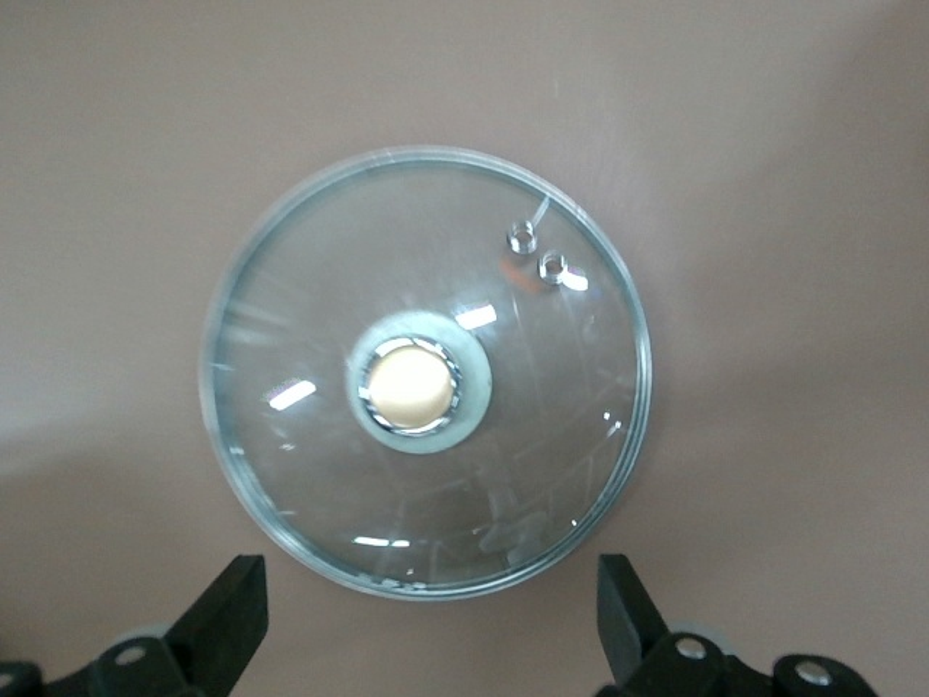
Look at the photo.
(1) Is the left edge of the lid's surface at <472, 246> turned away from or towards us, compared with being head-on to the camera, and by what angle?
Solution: 2 deg away from us
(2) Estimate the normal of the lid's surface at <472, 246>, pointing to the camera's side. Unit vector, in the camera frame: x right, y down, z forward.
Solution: (-0.05, 0.02, -1.00)
